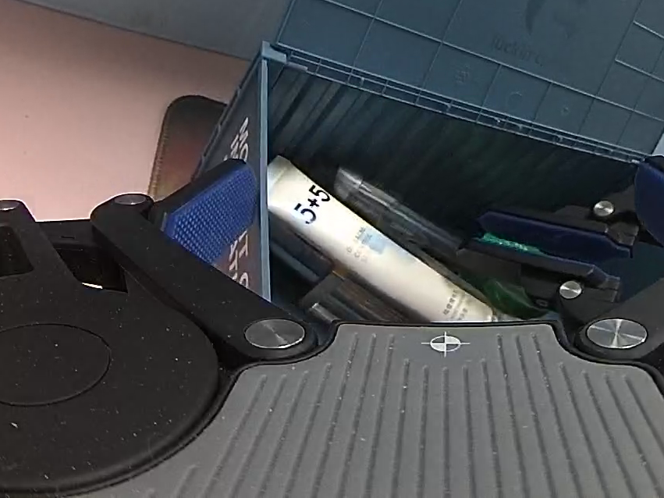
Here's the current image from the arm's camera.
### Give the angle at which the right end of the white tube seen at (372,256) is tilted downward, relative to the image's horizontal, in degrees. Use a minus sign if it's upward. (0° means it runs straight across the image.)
35

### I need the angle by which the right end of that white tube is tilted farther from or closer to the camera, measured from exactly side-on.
7 degrees farther

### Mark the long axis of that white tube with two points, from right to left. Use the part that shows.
(488,332) and (262,173)

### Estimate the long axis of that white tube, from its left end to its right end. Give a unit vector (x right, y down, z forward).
(0.80, 0.59, 0.05)

